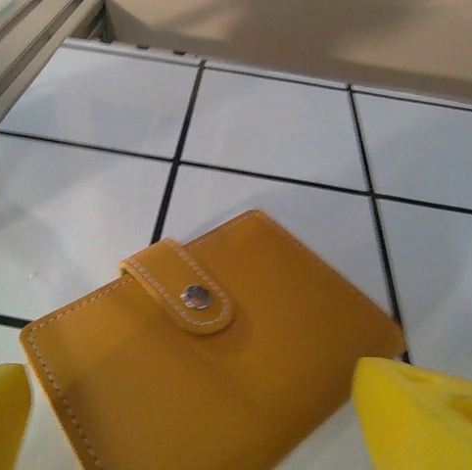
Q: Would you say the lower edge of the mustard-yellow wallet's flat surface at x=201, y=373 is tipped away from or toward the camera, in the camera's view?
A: Toward the camera.
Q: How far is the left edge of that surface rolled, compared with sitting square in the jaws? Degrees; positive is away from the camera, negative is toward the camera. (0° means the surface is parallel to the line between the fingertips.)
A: -7
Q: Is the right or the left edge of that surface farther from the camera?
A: The right edge.
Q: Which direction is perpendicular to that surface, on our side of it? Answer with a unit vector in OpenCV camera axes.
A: x=0.21, y=-0.62, z=-0.75
